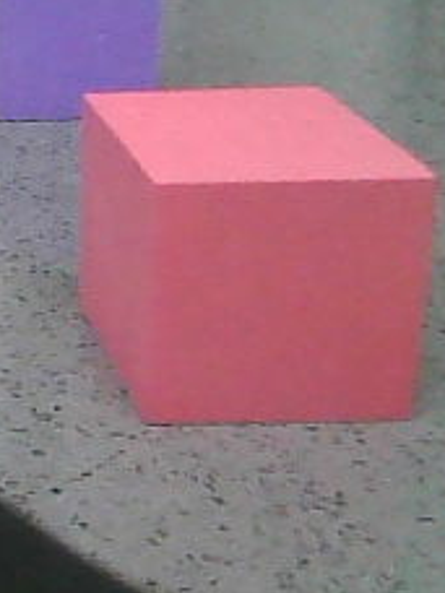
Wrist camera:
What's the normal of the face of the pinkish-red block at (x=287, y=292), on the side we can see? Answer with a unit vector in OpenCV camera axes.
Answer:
x=0.29, y=0.45, z=-0.84
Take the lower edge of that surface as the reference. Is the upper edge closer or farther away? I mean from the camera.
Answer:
Closer
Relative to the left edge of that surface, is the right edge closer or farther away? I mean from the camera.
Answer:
Farther away
